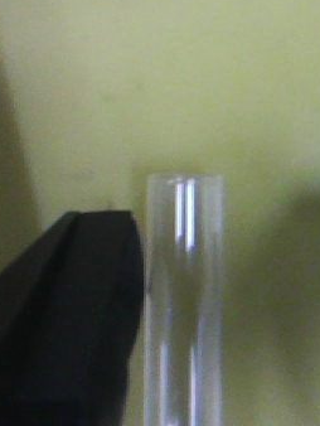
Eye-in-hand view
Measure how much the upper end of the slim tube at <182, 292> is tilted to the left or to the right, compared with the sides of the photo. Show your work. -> Ends: upper <187, 174>; lower <177, 425>
Result: to the right by 2 degrees
